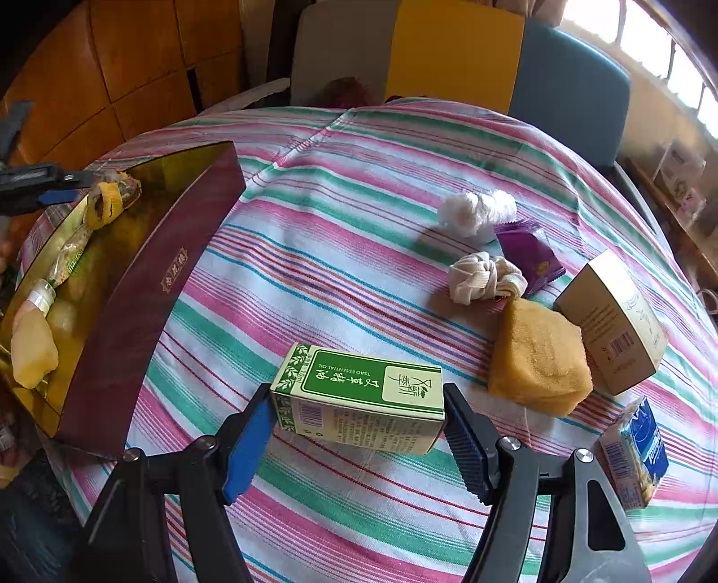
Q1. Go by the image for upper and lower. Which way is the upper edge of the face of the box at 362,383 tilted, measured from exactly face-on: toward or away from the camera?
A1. away

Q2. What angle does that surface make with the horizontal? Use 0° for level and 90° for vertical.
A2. 24°

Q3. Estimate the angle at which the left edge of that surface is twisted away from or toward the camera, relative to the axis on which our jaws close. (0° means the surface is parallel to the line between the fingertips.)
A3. toward by 3°

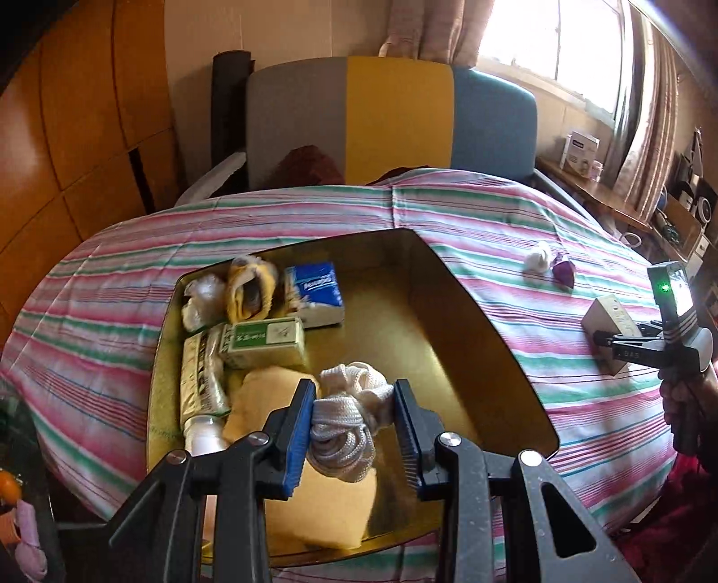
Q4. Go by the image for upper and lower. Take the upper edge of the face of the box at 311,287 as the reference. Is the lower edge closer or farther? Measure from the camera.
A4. closer

